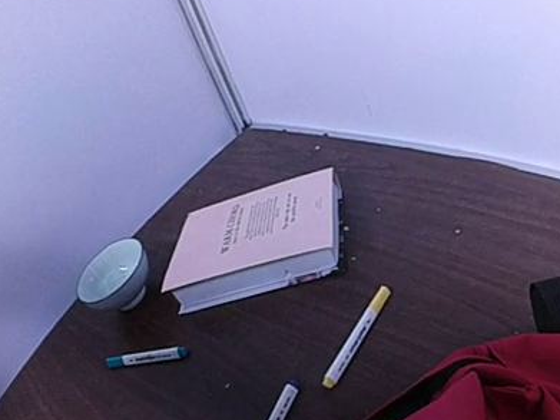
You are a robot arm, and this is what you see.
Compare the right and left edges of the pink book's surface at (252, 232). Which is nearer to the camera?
The right edge.
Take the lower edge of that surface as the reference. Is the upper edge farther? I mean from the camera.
Yes.
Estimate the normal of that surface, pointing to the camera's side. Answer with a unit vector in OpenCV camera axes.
(-0.37, -0.75, -0.54)
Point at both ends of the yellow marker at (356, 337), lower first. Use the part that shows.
(325, 387) and (387, 287)
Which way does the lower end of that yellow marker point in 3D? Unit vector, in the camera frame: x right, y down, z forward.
(-0.57, 0.65, -0.50)
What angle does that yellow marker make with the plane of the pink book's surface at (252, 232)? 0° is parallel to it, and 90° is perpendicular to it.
0°.
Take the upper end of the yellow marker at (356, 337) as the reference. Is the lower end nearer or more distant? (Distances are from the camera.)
Nearer.
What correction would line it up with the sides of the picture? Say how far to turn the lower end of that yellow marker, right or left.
Turn it right by 32°.
